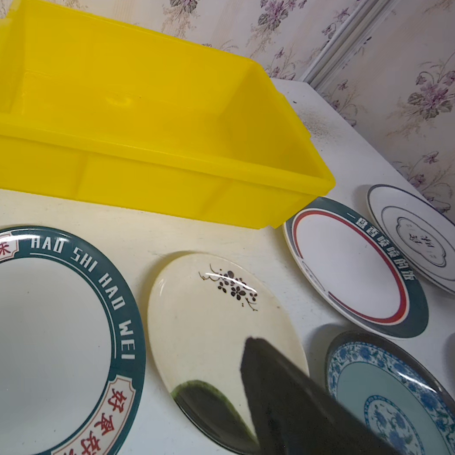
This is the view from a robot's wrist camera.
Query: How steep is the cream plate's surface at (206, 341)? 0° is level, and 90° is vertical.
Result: 2°
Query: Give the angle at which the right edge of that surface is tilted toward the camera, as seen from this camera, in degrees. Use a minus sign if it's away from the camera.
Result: -33
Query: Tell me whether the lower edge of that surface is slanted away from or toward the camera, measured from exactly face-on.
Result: Toward the camera
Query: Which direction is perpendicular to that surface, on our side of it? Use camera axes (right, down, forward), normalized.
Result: x=0.55, y=-0.55, z=-0.63
